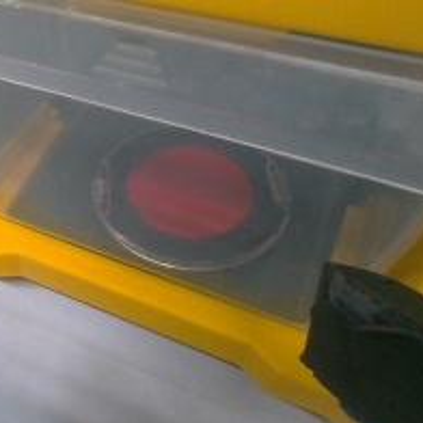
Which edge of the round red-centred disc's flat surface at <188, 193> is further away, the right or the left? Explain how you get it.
Normal (right, down, forward): x=-0.30, y=0.70, z=-0.64
Result: Left.
